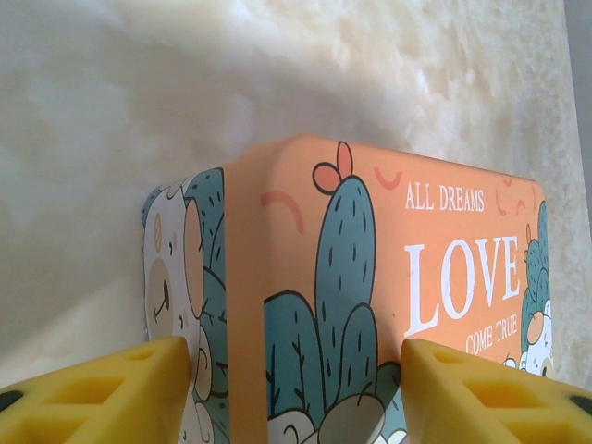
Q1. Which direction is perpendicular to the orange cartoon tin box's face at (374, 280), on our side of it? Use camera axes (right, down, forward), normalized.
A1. [0.66, -0.04, -0.75]

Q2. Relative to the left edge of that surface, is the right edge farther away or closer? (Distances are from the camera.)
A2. Farther away

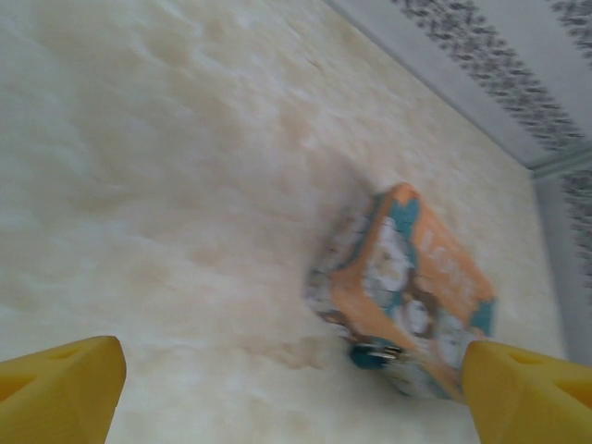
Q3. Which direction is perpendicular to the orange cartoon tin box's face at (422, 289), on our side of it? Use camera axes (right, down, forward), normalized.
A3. [0.61, -0.26, -0.75]

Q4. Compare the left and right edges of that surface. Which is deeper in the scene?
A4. The right edge

